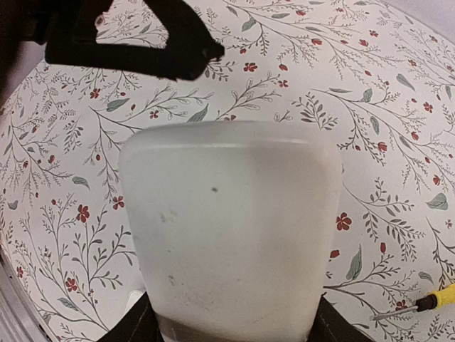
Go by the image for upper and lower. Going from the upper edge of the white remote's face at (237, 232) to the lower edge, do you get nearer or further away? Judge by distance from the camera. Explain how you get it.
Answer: Normal (right, down, forward): (-0.16, 0.22, -0.96)
Result: further away
